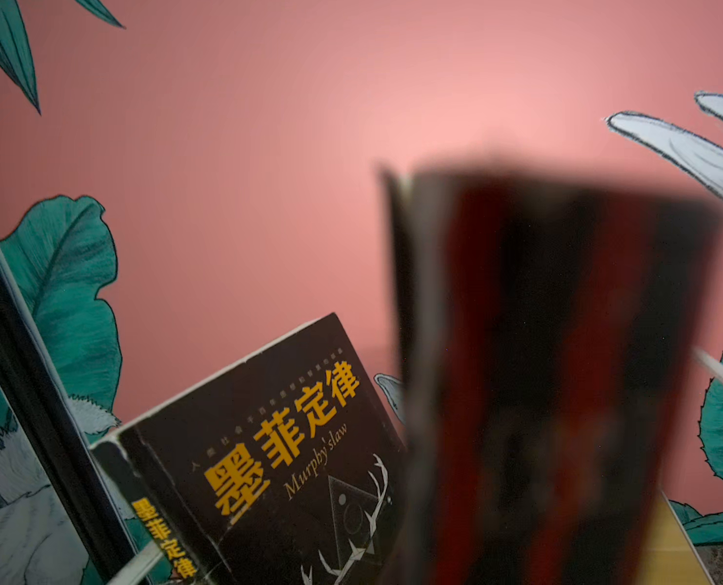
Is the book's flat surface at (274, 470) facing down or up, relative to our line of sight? Up.
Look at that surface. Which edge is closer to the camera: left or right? Left.
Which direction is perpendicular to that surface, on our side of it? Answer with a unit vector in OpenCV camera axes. x=0.77, y=-0.38, z=-0.52
